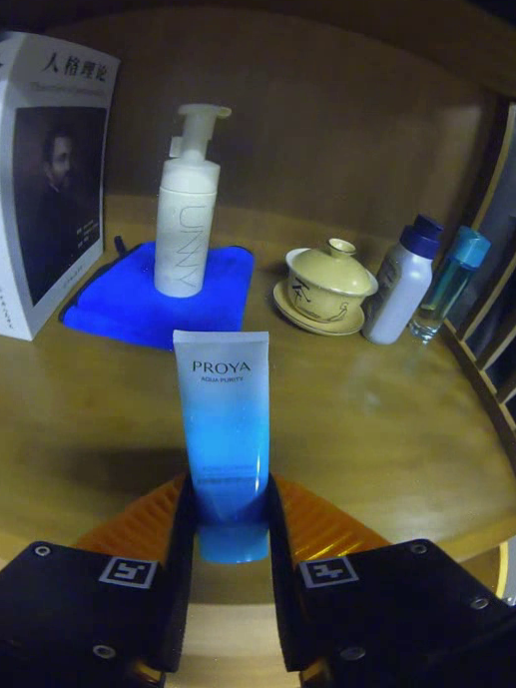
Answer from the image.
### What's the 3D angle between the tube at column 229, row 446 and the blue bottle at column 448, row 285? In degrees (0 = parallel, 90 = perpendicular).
43°

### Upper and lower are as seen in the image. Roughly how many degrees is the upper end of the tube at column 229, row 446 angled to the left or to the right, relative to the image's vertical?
4° left

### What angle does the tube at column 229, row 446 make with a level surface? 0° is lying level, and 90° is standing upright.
47°

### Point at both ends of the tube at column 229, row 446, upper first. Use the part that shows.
column 221, row 328 and column 237, row 562

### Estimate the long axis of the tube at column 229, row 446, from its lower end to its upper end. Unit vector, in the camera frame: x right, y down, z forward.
[-0.05, -1.00, -0.06]

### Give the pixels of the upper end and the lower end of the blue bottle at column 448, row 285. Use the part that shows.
column 476, row 231 and column 415, row 337

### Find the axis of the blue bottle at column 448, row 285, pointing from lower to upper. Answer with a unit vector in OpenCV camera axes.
[0.15, -0.69, -0.70]

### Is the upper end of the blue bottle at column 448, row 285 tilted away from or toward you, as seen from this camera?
Toward

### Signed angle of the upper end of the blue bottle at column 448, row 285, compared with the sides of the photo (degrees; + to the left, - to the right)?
-30

